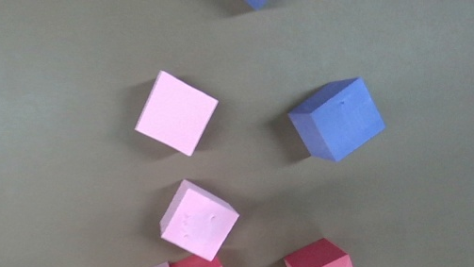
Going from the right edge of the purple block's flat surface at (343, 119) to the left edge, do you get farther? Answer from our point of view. no
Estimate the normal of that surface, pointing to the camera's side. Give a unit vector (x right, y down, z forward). (0.21, 0.08, -0.97)
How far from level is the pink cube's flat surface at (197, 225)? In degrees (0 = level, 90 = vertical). 0 deg
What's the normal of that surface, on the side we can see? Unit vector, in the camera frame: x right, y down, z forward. (0.22, 0.05, -0.97)
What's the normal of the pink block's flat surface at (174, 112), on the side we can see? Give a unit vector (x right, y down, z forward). (0.23, 0.06, -0.97)
